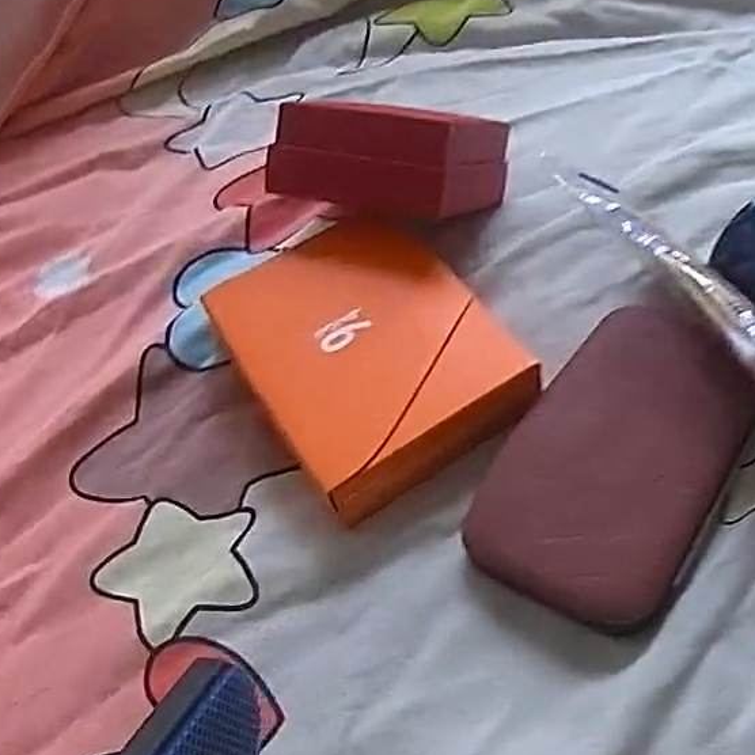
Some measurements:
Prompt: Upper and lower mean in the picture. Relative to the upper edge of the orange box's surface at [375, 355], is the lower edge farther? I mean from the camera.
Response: no

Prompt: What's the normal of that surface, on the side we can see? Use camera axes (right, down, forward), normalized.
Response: x=-0.15, y=-0.61, z=-0.78

